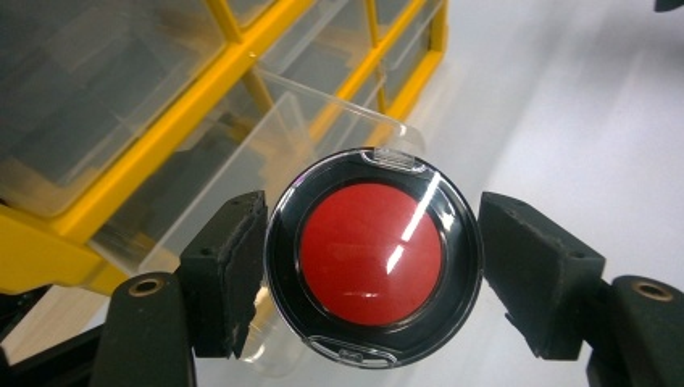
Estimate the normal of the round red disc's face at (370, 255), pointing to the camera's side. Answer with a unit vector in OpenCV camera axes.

[0.00, -0.26, -0.97]

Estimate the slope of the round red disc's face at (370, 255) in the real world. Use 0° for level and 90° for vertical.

17 degrees

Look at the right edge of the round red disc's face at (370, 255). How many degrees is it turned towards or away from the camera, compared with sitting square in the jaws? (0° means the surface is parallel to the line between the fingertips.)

0 degrees

